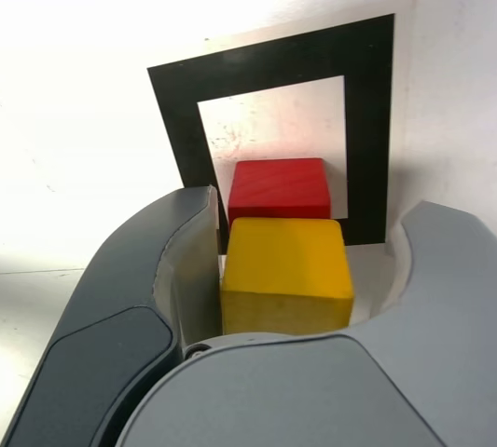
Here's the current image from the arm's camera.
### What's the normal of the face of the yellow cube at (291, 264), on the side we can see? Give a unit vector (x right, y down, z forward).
x=-0.07, y=-0.74, z=-0.67

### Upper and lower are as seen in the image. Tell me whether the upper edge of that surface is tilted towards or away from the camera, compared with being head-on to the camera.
Away

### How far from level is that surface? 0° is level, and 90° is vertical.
84°

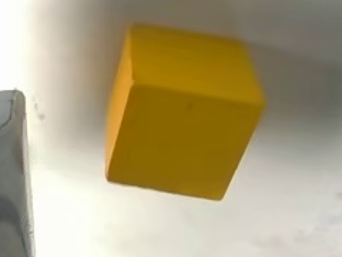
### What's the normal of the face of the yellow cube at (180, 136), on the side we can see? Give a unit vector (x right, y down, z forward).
x=0.06, y=0.59, z=-0.81

